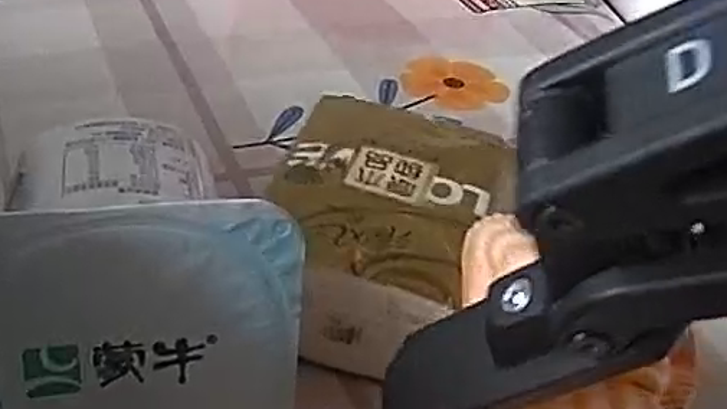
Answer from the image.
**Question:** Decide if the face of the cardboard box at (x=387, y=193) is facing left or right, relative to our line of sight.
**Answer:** right

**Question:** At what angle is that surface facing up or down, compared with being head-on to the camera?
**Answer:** up by 54°

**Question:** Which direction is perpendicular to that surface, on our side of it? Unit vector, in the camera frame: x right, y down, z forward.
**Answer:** (0.07, -0.80, -0.60)

